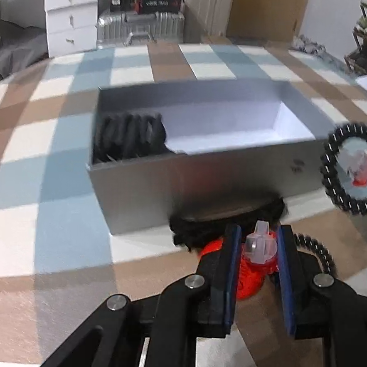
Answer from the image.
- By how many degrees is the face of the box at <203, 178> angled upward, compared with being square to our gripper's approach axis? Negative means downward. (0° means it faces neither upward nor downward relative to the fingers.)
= -32
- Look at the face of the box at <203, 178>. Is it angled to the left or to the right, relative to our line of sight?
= right
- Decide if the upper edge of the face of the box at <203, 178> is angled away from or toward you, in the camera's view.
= toward
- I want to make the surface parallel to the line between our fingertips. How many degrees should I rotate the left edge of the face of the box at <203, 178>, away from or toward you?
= turn it away from me by 24°
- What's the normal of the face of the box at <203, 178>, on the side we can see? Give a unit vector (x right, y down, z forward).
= (0.23, 0.71, -0.66)
